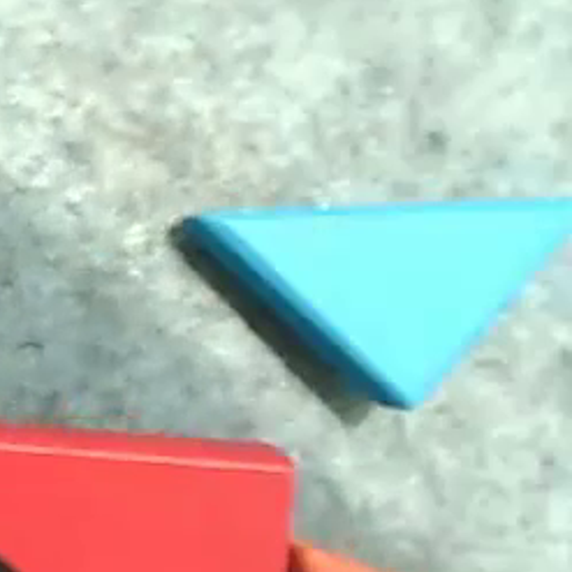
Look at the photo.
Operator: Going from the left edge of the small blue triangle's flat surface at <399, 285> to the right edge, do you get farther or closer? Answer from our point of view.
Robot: Farther.
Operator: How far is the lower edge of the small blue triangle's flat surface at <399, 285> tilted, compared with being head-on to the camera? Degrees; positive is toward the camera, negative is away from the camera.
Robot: 1
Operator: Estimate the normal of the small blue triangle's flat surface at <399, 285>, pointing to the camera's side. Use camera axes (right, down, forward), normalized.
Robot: x=0.40, y=-0.02, z=-0.92
